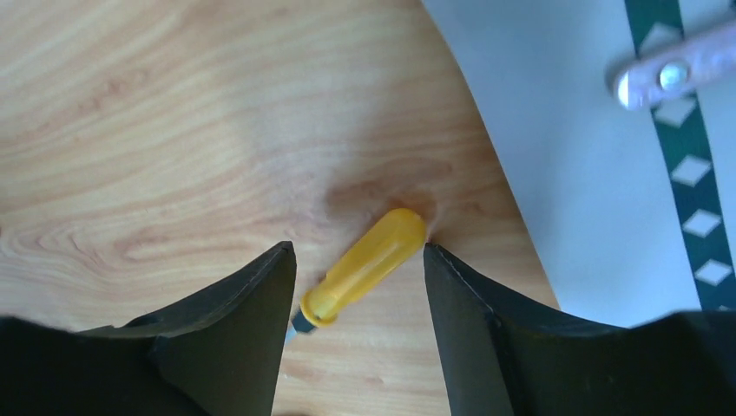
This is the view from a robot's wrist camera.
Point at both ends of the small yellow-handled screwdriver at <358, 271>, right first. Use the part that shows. <419, 214> and <295, 331>
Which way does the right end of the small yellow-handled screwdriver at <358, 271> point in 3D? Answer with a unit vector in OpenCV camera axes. (0.63, -0.66, -0.42)
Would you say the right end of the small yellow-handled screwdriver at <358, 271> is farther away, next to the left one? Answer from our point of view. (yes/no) No
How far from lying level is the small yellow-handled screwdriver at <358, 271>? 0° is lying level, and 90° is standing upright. 10°
